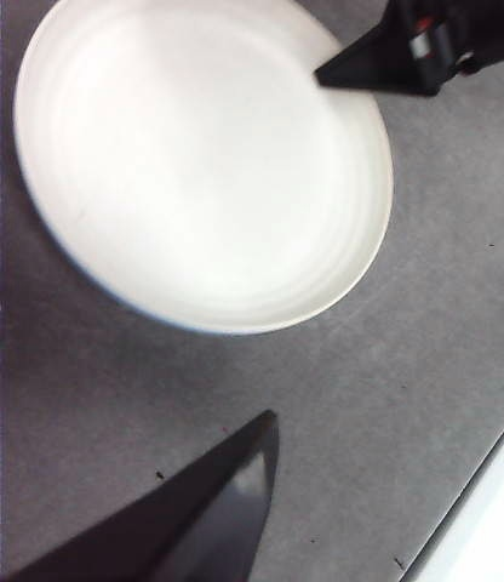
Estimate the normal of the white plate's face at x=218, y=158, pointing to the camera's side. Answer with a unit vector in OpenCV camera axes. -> [0.28, 0.04, -0.96]
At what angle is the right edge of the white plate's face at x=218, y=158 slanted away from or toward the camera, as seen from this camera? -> away from the camera by 14°
